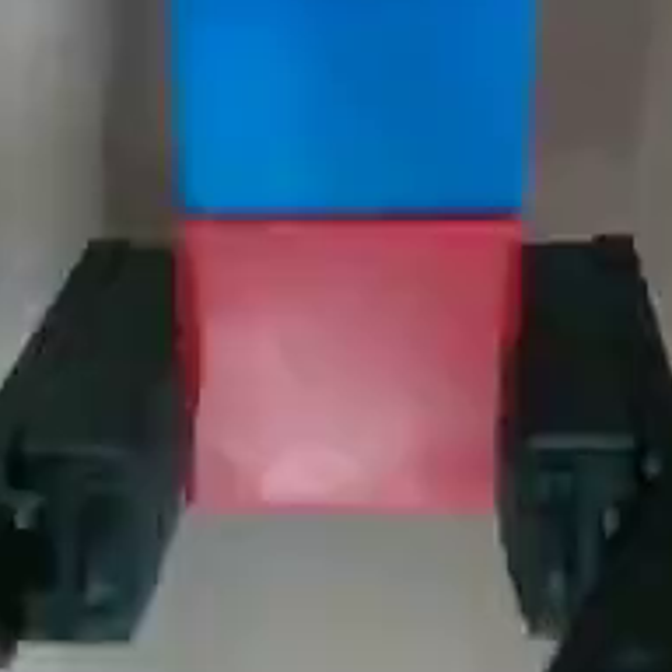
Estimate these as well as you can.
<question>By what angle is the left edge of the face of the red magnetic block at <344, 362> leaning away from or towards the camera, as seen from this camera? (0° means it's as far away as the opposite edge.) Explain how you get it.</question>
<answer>Normal (right, down, forward): (-0.06, 0.48, -0.87)
Result: 3 degrees away from the camera</answer>
